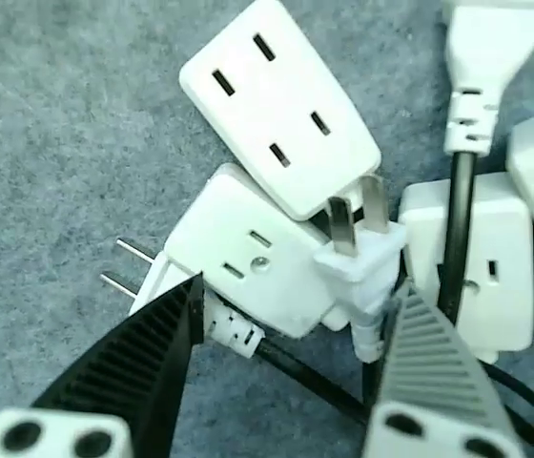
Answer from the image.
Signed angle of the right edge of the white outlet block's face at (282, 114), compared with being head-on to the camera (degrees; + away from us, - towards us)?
4
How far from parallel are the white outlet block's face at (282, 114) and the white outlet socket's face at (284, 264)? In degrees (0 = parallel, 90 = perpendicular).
3 degrees
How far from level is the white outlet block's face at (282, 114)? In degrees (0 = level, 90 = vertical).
2 degrees
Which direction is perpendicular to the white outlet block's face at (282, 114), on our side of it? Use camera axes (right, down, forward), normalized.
(0.04, 0.27, -0.96)
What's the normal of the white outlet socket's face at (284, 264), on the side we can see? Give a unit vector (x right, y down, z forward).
(0.05, 0.31, -0.95)
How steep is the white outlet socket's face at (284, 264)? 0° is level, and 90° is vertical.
2 degrees
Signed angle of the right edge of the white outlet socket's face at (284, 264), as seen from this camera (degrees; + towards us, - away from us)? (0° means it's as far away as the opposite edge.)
-5
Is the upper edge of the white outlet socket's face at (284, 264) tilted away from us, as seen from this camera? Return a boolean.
false
